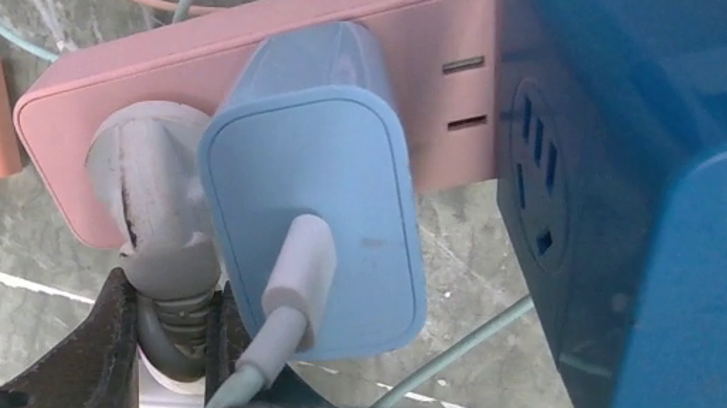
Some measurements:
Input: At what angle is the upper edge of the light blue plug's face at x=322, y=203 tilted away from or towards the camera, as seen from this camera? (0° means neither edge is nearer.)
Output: Towards by 24°.
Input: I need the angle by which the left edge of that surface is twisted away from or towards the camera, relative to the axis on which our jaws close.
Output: Away by 8°.
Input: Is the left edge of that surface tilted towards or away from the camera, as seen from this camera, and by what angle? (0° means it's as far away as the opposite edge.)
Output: Towards by 1°.
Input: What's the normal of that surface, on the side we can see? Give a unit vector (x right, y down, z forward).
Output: (0.07, 0.41, -0.91)
